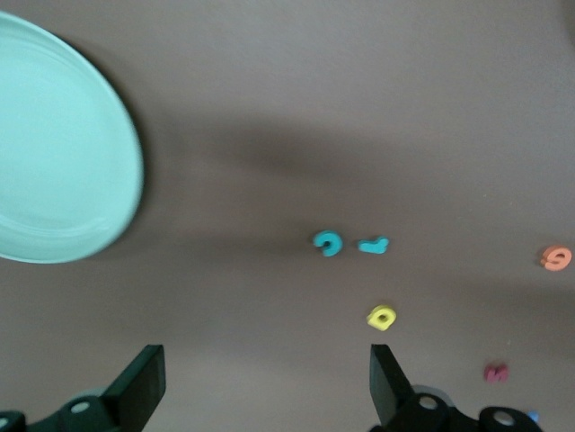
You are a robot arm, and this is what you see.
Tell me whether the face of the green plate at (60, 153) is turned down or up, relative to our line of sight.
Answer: Down
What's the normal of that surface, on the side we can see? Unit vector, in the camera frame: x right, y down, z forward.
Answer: x=0.00, y=0.36, z=-0.93
